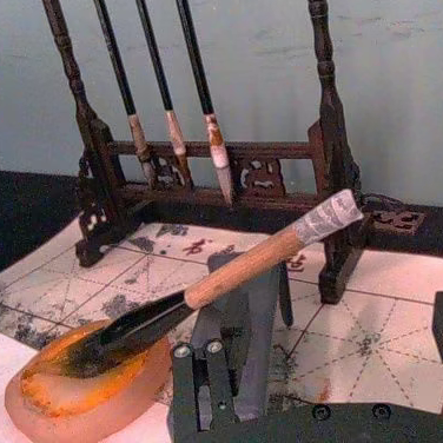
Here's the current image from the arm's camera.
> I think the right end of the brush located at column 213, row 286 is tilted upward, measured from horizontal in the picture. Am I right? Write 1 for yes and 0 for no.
1
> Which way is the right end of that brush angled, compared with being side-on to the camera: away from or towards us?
Towards
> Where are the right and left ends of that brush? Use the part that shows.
column 356, row 199 and column 35, row 393
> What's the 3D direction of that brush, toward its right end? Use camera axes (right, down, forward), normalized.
[0.71, -0.47, -0.52]
